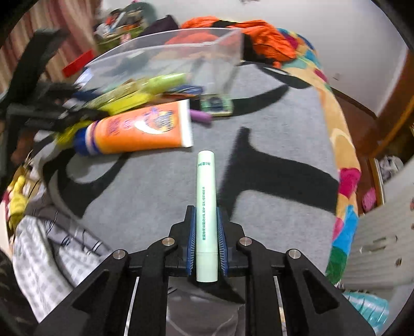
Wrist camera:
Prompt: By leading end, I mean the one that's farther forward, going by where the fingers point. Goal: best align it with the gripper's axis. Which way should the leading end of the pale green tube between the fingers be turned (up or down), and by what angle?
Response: Turn it down by 43 degrees.

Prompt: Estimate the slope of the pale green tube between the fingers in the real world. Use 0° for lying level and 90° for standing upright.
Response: 3 degrees.

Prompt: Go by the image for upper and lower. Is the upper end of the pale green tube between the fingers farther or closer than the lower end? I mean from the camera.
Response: Farther.

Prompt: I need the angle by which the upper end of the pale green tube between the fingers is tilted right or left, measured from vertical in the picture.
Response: Left by 1 degree.

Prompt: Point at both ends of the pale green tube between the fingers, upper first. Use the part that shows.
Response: (205,150) and (208,282)

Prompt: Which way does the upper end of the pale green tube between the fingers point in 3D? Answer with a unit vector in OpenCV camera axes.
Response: [-0.02, -0.83, 0.55]

